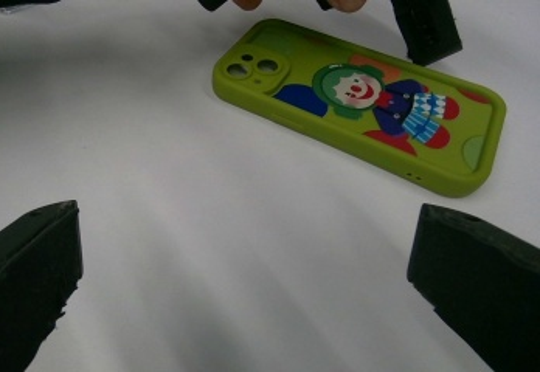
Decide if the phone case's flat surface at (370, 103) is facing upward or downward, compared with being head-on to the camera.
up
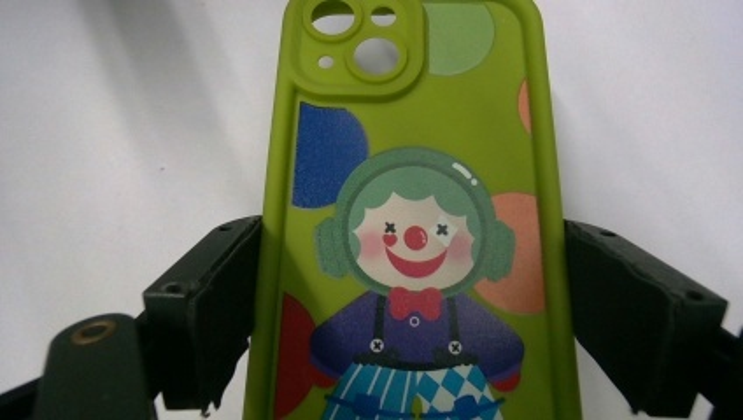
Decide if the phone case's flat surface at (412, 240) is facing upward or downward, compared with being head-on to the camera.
up
